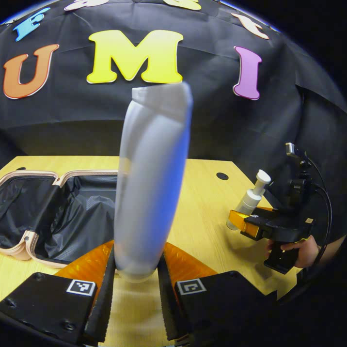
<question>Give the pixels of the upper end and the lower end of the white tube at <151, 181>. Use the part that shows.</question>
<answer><169, 80> and <129, 281></answer>
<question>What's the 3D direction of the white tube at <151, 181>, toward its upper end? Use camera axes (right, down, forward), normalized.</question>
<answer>x=0.20, y=-0.95, z=-0.23</answer>
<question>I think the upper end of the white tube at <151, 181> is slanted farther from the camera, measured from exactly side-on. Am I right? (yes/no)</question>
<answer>no</answer>
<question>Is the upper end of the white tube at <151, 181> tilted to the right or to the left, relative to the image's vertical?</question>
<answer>to the right</answer>
